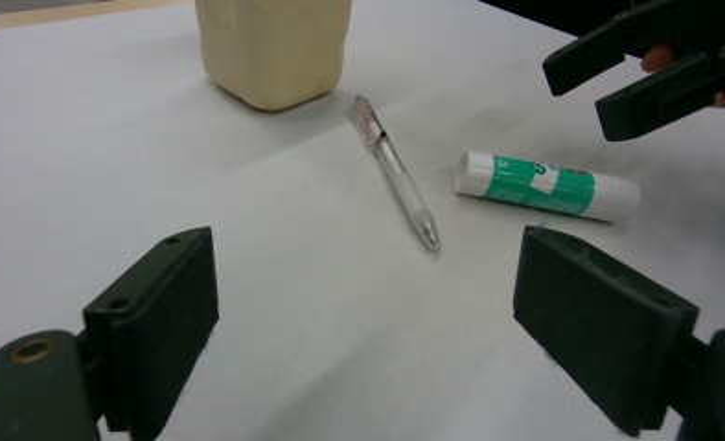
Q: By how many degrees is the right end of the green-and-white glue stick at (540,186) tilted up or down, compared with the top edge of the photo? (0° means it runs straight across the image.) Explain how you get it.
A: Ends: right (638,206); left (458,170)
Result: 11° down.
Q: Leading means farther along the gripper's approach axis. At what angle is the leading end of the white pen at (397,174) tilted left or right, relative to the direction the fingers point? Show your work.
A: Ends: upper (353,98); lower (439,250)
Axis, lower to upper (right, down, forward): (-0.29, -0.70, 0.65)
Fingers: (-0.06, -0.32, 0.95)
Result: 16° left.
